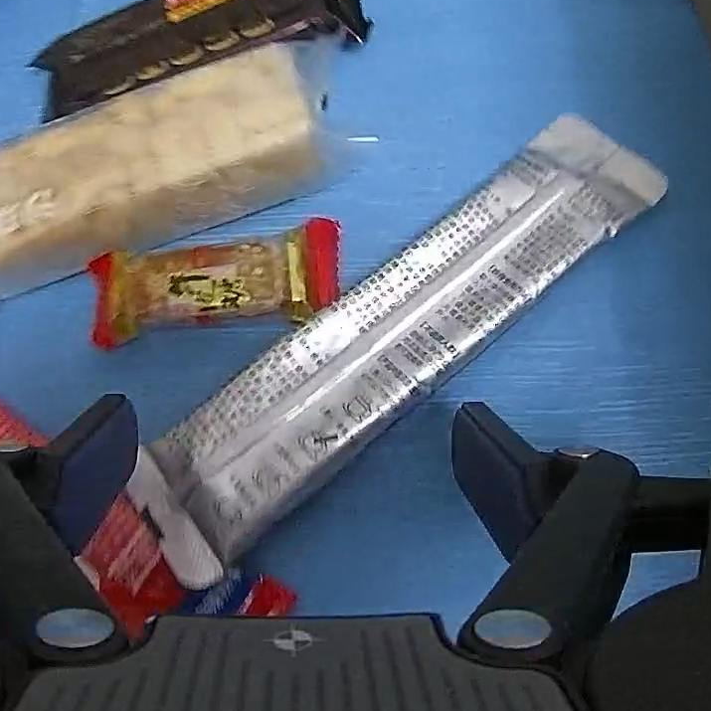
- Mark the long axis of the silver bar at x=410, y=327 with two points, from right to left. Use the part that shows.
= x=632, y=138 and x=177, y=504
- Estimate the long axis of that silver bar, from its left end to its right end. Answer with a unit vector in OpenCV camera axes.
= (0.78, -0.61, 0.16)
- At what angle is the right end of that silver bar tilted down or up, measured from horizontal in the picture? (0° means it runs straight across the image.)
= 39 deg up
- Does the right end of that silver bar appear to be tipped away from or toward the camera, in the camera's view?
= Away
